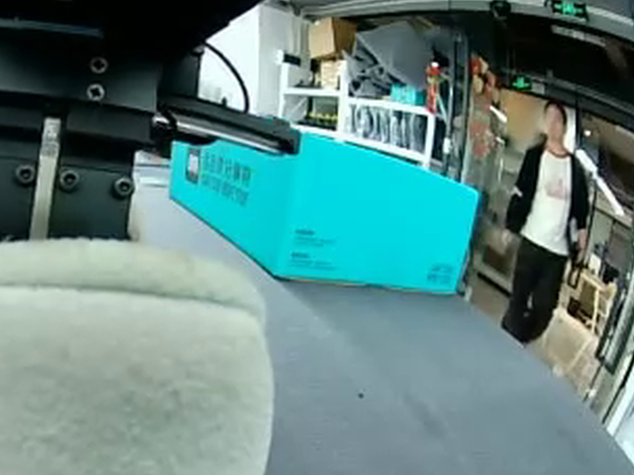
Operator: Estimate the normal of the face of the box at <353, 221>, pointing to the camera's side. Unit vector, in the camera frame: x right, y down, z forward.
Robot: [0.55, 0.31, -0.78]
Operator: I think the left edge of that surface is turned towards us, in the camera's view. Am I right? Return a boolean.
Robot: true
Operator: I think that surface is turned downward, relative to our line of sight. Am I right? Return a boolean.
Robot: true
